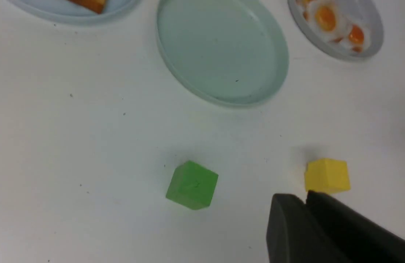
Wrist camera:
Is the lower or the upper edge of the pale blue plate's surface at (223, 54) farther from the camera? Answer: Upper.
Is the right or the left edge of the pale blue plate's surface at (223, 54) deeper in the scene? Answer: Right.
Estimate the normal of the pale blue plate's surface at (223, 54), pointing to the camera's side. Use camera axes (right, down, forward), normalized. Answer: (0.43, -0.36, -0.83)
